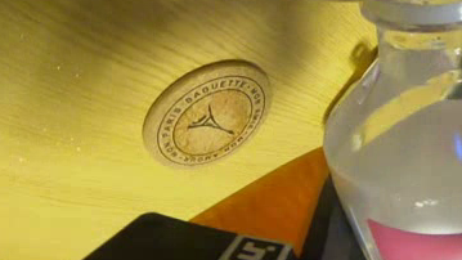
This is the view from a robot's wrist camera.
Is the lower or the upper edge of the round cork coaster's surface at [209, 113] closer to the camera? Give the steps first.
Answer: Normal (right, down, forward): [0.60, 0.54, -0.60]
Result: Upper.
